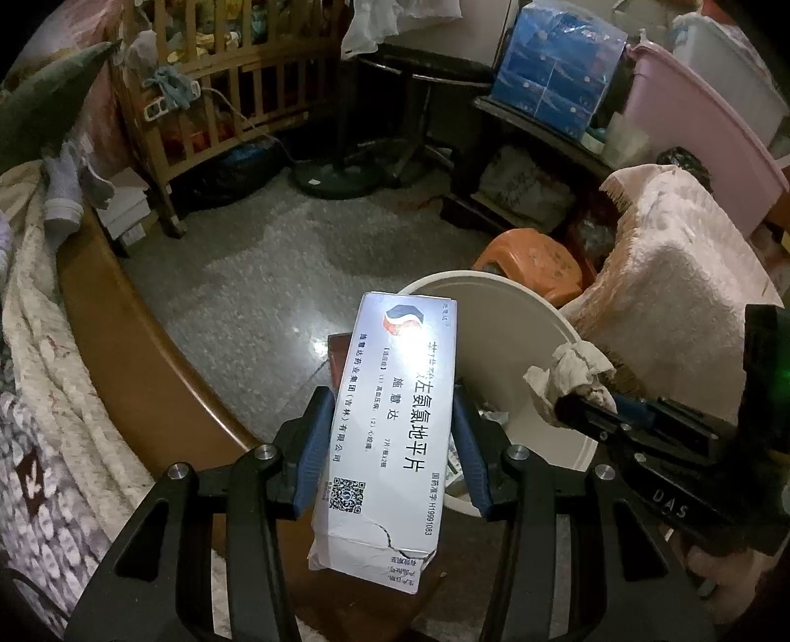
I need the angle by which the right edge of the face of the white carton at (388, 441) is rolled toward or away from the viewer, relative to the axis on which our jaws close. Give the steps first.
Normal (right, down, forward): (-0.10, -0.56, -0.83)
Line between the fingertips: (1.00, 0.01, 0.03)
Result: Toward by 7 degrees

